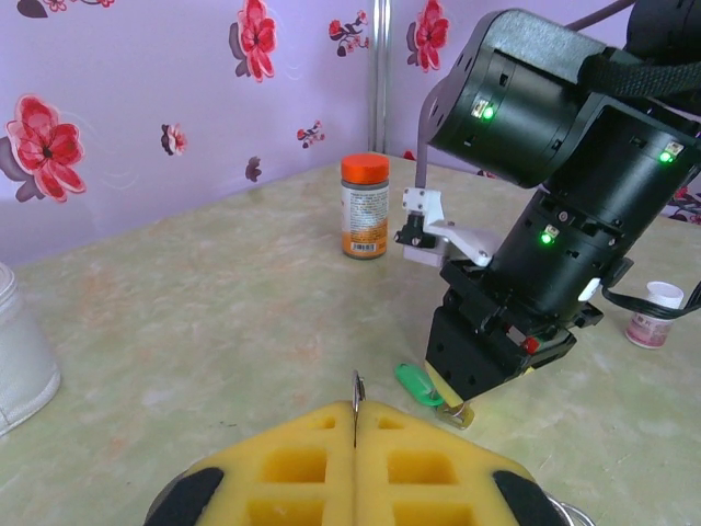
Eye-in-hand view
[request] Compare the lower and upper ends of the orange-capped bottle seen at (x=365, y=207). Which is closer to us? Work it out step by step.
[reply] Ends: upper (x=367, y=153); lower (x=362, y=259)
Axis, lower to upper (right, down, forward): x=0.02, y=-0.89, z=-0.46
Result: Upper.
